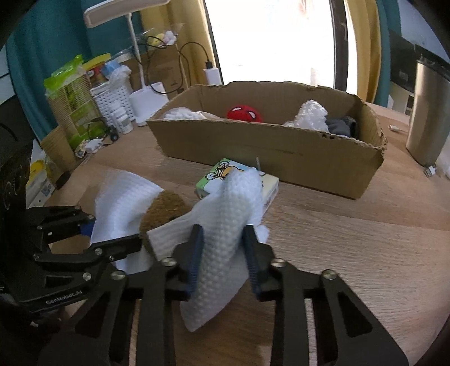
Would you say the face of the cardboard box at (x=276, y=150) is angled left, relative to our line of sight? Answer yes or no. Yes
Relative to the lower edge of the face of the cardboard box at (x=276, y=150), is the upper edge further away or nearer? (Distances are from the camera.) Nearer
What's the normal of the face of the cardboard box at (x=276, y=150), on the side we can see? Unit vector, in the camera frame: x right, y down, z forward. x=-0.42, y=0.79, z=-0.44
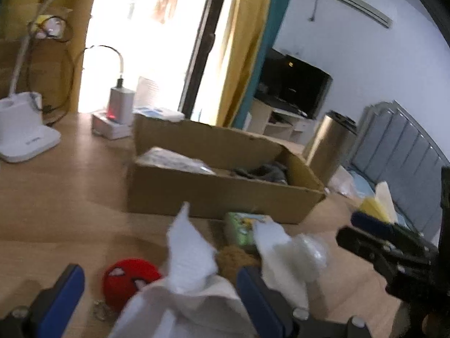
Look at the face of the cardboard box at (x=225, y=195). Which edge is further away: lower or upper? Lower
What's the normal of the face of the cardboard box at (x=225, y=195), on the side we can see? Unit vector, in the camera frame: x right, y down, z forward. x=0.25, y=0.68, z=-0.69
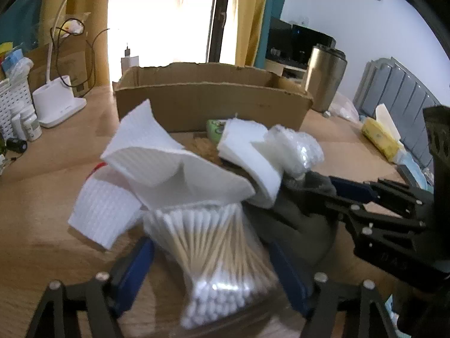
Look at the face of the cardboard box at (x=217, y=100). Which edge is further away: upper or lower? Lower
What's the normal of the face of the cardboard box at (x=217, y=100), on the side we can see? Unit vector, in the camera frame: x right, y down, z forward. x=0.21, y=0.79, z=-0.58
